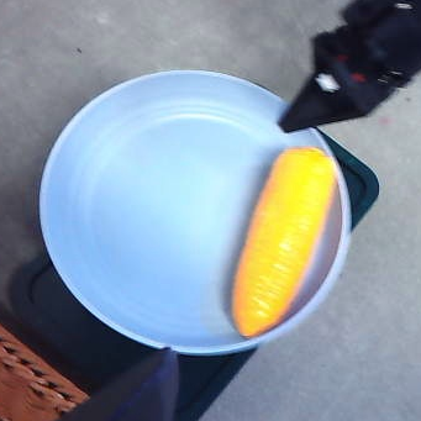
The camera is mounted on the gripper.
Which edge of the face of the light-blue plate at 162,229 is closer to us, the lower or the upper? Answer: lower
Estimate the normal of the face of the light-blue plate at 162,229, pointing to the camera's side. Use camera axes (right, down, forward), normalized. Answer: [0.06, -0.37, -0.93]
